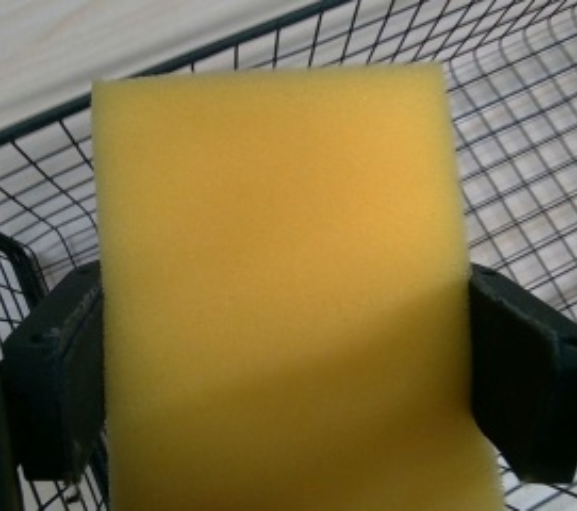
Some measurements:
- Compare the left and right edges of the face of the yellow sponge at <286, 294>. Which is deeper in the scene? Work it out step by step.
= Normal (right, down, forward): (0.16, -0.05, -0.99)
Result: The right edge
